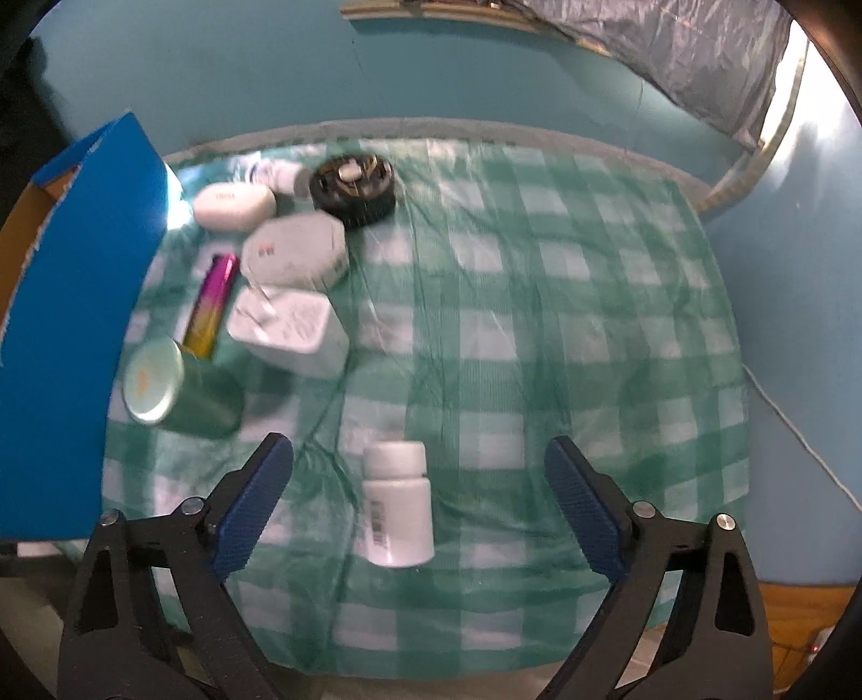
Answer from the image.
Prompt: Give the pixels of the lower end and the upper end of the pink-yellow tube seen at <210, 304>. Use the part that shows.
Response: <195, 357> and <229, 252>

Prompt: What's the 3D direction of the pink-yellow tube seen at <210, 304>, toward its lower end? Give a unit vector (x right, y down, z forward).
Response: [-0.10, 0.95, -0.30]

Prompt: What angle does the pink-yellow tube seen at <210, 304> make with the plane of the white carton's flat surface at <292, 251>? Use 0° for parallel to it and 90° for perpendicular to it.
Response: 2°.

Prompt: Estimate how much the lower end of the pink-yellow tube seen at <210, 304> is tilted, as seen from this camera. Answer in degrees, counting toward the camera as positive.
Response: 18

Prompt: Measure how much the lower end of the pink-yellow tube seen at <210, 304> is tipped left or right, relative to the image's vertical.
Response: 18° left.

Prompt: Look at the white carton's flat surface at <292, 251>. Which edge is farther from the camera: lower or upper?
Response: Upper.

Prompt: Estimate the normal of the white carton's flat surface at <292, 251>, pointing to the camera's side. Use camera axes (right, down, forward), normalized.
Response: [0.06, -0.32, -0.94]

